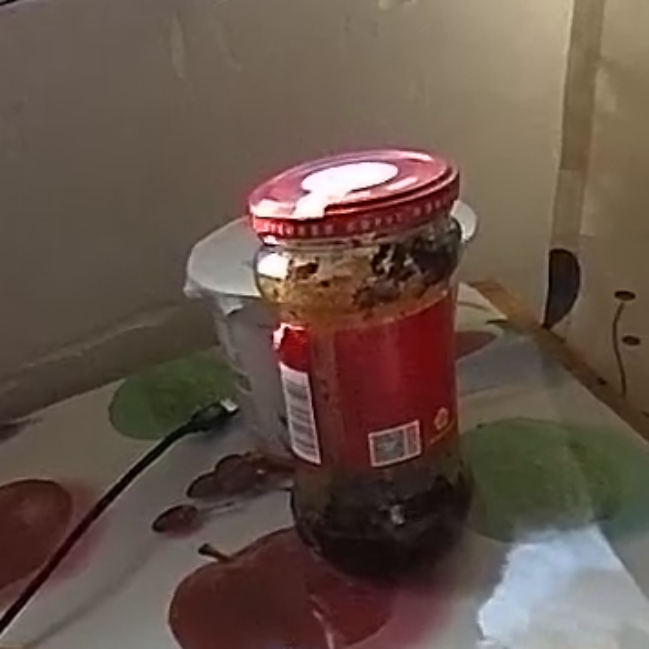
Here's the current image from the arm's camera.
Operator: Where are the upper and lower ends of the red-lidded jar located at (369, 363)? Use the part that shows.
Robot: (358, 151) and (389, 575)
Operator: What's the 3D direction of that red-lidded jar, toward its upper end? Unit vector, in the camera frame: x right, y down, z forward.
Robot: x=-0.11, y=-0.92, z=-0.37
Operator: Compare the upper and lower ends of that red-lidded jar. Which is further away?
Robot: lower
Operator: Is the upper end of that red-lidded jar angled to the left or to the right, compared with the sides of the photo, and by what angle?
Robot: left by 4°
